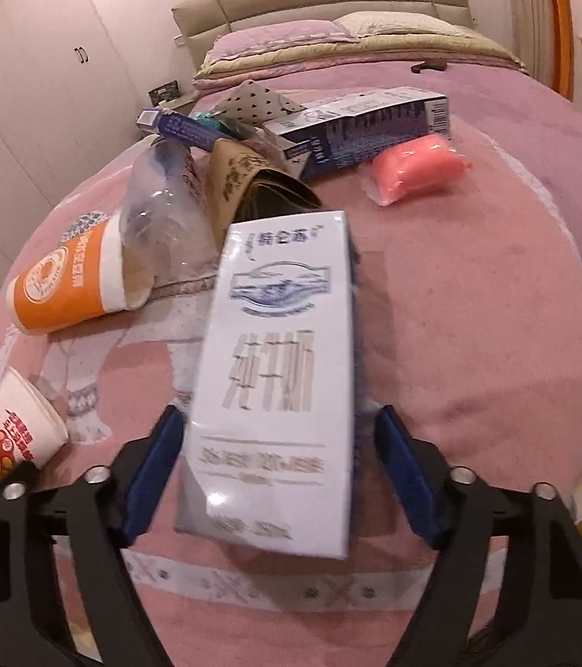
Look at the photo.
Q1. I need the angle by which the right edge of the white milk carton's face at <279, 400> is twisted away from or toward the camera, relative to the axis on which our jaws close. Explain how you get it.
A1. Normal (right, down, forward): (-0.22, -0.44, -0.87)
Line between the fingertips: (1.00, 0.00, 0.03)
Result: 14 deg toward the camera.

